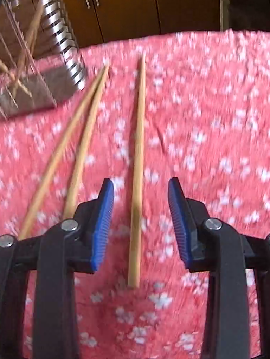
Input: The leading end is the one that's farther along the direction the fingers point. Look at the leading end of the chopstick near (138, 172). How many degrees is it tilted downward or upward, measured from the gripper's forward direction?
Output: Upward by 34 degrees
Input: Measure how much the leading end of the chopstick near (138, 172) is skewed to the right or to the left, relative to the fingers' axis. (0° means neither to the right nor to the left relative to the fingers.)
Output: To the right by 2 degrees
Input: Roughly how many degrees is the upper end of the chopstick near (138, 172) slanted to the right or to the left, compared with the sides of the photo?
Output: To the right by 2 degrees
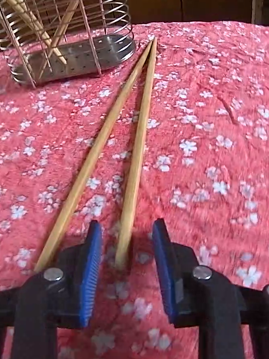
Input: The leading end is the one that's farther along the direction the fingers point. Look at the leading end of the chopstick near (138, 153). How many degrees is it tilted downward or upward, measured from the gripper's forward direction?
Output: Upward by 39 degrees
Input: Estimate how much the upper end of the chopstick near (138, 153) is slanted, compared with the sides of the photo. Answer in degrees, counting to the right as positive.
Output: 9
